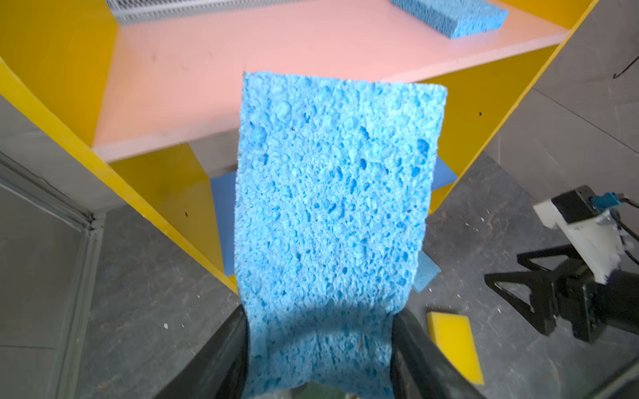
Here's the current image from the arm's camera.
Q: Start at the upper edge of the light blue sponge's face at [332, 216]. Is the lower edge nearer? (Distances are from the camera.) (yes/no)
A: No.
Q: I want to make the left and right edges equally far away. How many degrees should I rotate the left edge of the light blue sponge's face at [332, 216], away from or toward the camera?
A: 0 degrees.
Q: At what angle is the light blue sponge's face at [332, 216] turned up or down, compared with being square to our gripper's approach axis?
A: 17 degrees up.
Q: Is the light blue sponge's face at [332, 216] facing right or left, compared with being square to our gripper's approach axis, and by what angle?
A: 4 degrees left.
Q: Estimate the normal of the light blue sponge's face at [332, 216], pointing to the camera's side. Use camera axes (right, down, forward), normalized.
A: x=-0.06, y=0.21, z=-0.98
